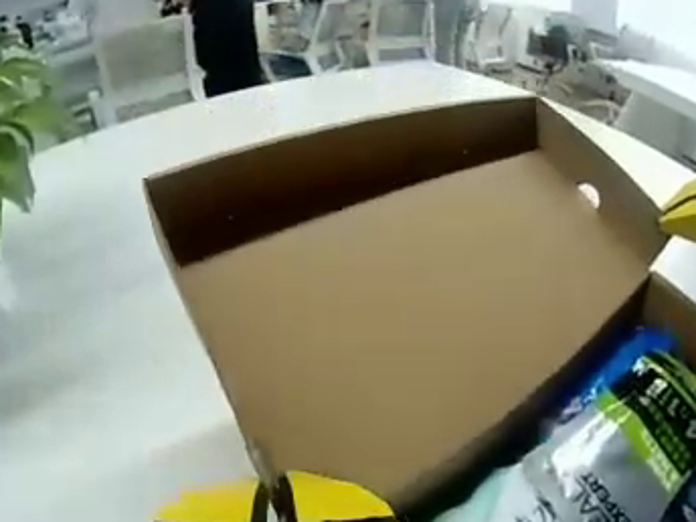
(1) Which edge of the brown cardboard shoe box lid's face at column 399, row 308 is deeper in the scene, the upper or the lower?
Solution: The upper edge
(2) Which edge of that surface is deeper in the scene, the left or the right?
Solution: The right edge
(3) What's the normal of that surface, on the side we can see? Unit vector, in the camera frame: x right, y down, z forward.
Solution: x=0.18, y=-0.57, z=-0.80
